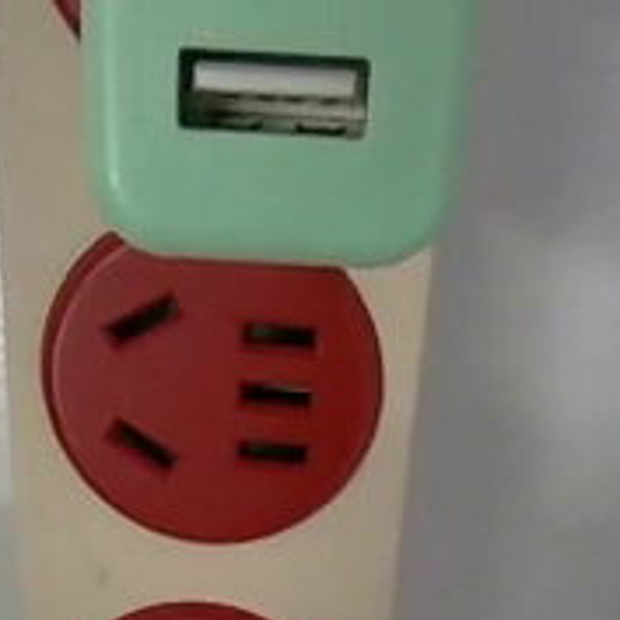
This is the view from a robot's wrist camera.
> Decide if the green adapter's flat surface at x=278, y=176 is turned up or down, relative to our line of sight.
down
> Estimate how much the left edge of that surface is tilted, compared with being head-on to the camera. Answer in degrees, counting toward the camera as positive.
-2
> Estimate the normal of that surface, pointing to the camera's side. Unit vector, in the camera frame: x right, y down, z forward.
[-0.02, 0.31, -0.95]
